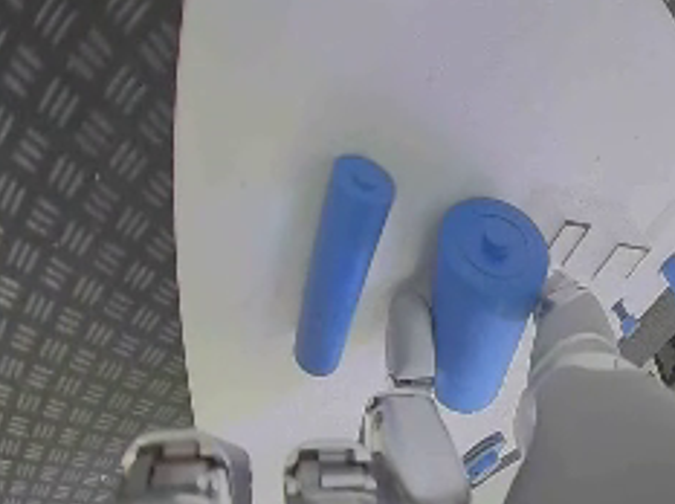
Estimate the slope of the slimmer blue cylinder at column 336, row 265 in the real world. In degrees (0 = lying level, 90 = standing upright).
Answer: 1 deg.
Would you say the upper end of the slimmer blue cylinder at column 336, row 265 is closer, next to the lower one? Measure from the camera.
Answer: Yep.
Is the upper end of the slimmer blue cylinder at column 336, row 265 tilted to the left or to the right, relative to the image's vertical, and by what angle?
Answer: To the right by 15 deg.
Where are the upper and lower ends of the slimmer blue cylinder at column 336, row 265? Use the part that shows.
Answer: column 367, row 158 and column 309, row 373
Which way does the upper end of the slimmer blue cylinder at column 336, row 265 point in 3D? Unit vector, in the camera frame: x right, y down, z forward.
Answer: [0.25, -0.77, -0.59]
